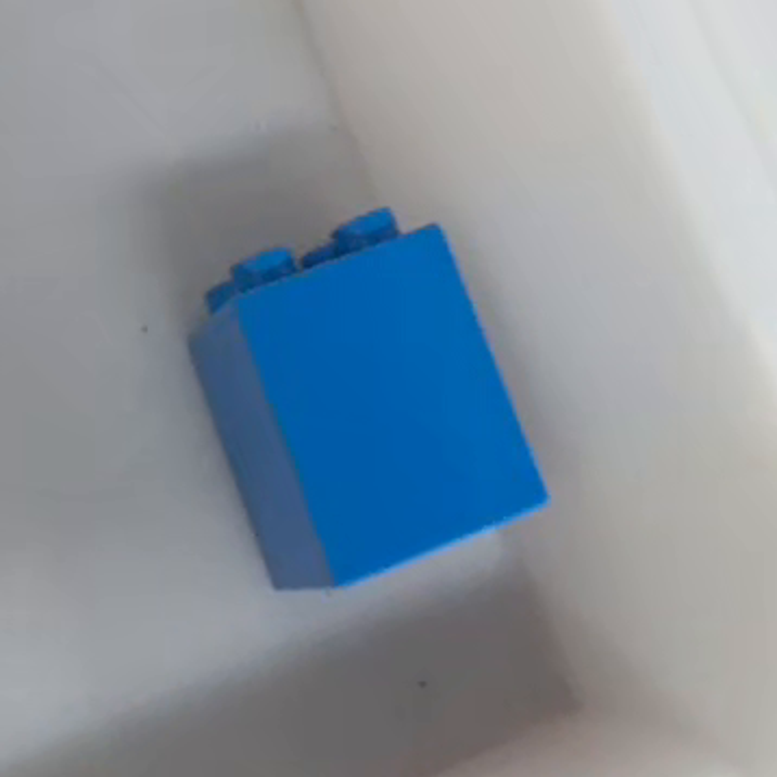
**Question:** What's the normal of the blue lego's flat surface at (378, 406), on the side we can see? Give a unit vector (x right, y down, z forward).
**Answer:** [0.29, -0.12, -0.95]

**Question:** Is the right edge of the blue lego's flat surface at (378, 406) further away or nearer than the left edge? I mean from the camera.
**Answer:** Further away.

